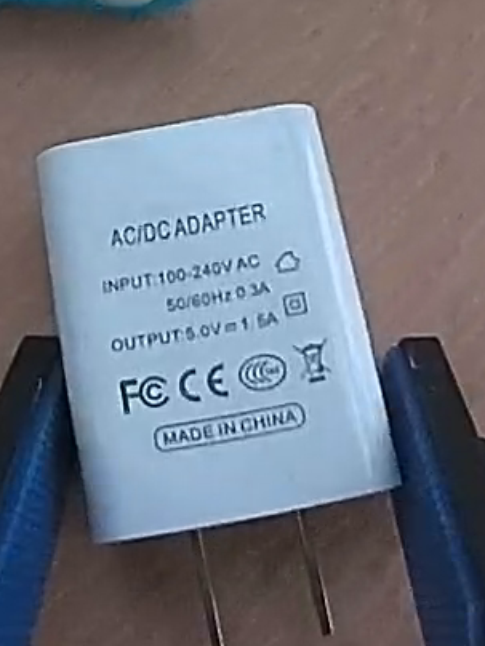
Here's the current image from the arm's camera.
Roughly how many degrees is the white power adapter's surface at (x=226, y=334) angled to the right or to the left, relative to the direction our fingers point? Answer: 2 deg right
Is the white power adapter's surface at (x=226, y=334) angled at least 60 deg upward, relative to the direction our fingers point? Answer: no
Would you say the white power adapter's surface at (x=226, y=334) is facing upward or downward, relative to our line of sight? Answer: up
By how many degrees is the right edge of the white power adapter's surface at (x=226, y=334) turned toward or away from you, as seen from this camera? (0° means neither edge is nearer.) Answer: 2 deg away
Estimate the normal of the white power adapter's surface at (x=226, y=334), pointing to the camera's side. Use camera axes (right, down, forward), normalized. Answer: x=0.04, y=-0.15, z=-0.99
